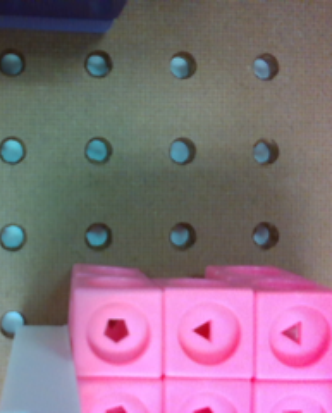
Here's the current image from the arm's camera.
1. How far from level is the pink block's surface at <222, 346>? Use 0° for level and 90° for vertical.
4°.
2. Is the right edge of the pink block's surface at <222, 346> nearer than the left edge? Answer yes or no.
No.
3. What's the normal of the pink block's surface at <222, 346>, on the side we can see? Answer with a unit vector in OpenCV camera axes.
[0.22, 0.00, -0.98]
